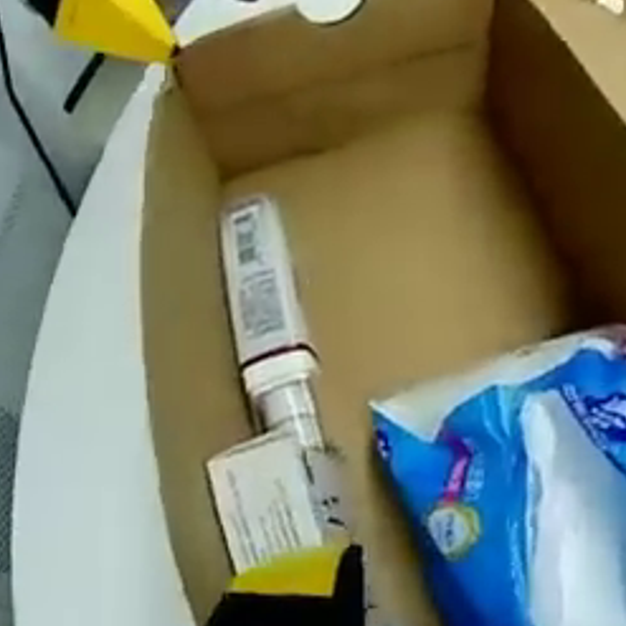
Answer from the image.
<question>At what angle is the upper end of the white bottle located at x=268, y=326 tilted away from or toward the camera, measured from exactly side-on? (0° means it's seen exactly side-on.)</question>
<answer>29 deg away from the camera.</answer>
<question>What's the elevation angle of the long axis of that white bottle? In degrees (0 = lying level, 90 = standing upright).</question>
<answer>3 deg.</answer>
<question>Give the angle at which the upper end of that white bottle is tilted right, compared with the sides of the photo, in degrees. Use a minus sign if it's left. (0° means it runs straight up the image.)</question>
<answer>-12</answer>
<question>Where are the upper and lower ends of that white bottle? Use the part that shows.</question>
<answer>x=247, y=199 and x=299, y=451</answer>
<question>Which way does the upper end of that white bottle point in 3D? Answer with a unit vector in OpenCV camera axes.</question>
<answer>[-0.22, -0.86, 0.46]</answer>
